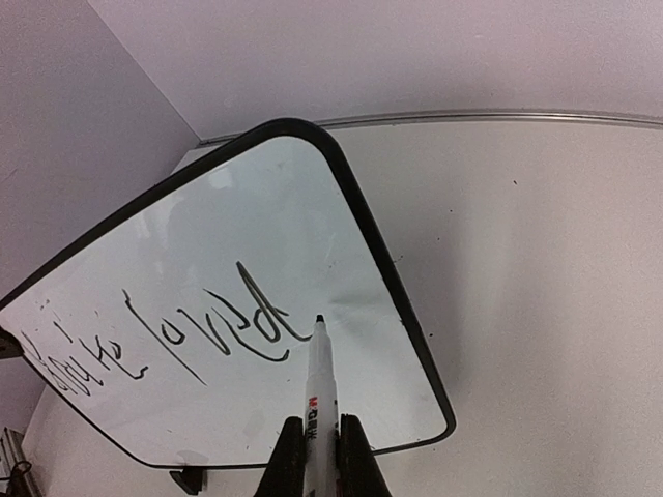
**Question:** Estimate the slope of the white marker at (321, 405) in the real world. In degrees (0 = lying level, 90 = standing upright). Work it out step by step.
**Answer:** Ends: upper (321, 315); lower (321, 496)
Axis, lower to upper (right, down, forward): (-0.03, -0.32, 0.95)
Up: (-0.41, -0.56, -0.72)
Result: 30 degrees

